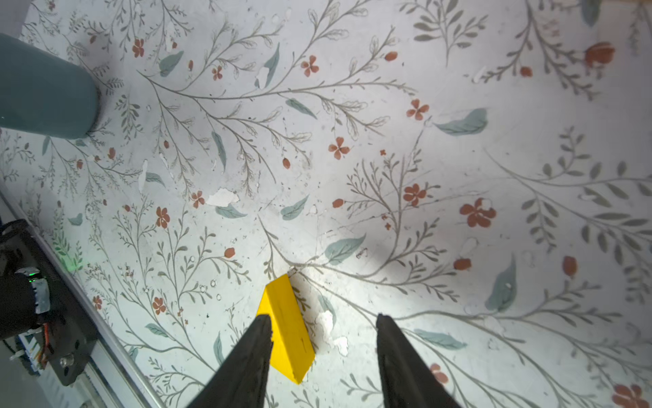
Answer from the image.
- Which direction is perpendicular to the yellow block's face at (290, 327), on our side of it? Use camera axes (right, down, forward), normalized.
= [0.85, -0.39, -0.36]
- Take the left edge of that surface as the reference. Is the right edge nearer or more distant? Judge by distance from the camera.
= more distant
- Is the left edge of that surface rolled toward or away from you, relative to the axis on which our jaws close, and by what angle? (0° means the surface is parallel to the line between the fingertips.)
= 57 deg toward
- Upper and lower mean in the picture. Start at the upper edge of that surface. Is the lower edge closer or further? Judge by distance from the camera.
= closer
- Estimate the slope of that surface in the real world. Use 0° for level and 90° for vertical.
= 86 deg
